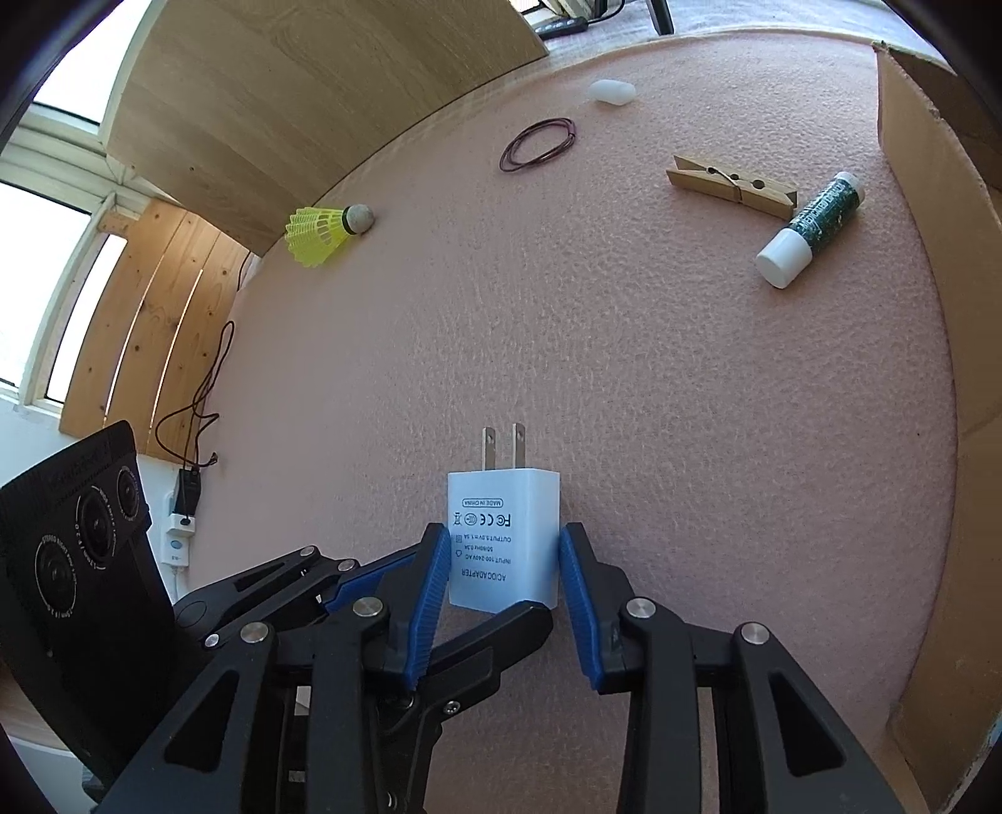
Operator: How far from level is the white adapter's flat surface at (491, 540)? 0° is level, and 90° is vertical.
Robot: 9°
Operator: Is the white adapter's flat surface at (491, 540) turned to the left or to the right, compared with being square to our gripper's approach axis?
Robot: Left
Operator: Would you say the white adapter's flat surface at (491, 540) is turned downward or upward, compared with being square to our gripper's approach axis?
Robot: Up
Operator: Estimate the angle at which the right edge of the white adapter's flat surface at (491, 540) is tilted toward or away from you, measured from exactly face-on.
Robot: Toward by 32°
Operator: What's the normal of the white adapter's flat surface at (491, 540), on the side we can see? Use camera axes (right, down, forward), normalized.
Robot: (-0.50, -0.14, -0.85)
